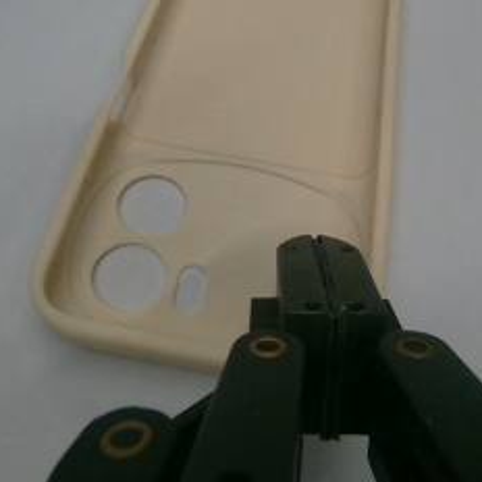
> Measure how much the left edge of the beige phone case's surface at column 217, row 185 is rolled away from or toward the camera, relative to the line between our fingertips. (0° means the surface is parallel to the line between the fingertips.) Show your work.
Normal (right, down, forward): (0.02, -0.43, -0.90)
Line between the fingertips: (1.00, 0.00, -0.06)
Result: Toward by 4 deg.
